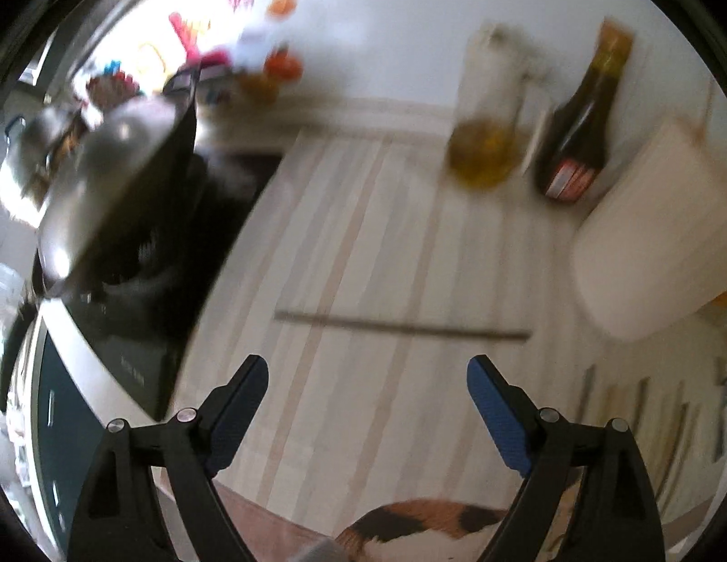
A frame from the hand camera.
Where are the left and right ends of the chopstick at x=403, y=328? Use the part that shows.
x=273, y=313 and x=532, y=336

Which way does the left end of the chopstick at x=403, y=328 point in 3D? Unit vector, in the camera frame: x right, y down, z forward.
[-0.98, -0.08, 0.16]

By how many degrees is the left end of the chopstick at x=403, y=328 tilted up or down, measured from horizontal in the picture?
Up by 5°

